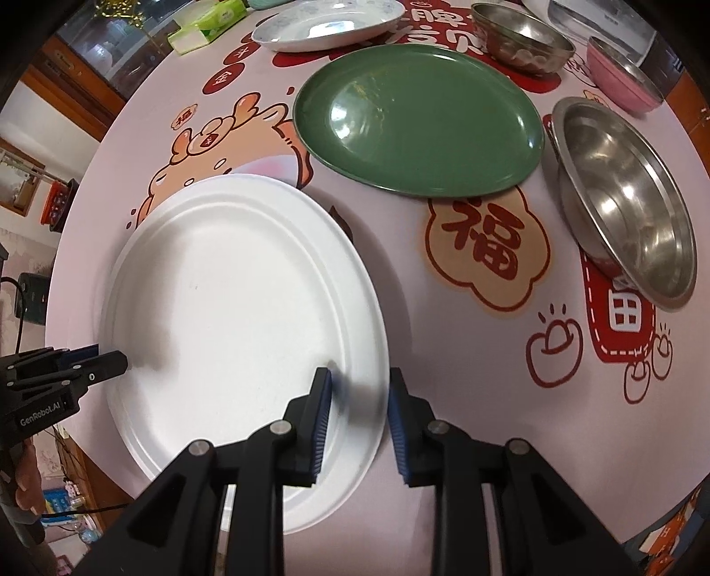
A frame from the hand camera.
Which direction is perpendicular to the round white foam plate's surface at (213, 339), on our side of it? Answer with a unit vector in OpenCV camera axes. (-0.15, -0.16, -0.98)
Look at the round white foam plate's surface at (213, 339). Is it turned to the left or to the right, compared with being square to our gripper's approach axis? Left
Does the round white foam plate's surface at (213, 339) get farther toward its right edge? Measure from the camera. No
